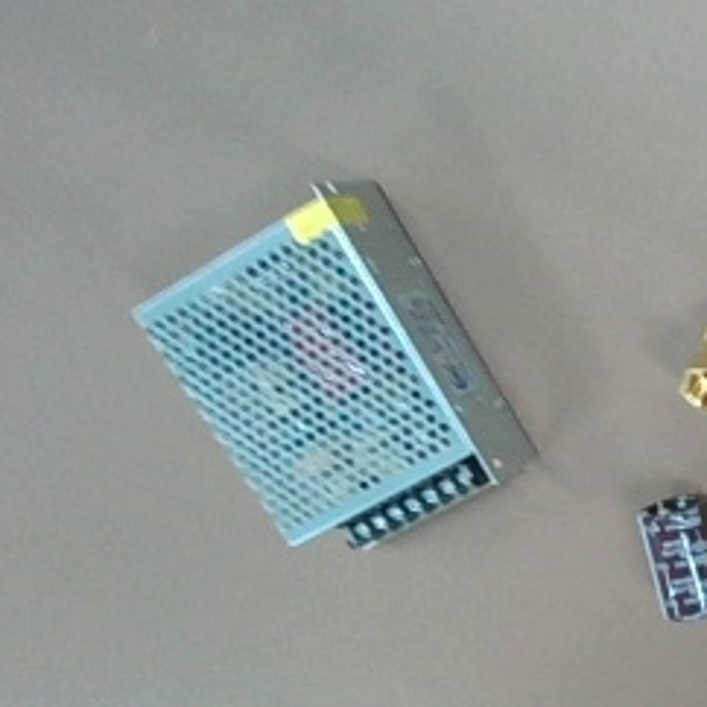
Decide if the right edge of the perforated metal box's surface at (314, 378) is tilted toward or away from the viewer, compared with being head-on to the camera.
Toward
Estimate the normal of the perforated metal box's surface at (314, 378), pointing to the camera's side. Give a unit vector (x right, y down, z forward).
x=-0.56, y=0.22, z=-0.80
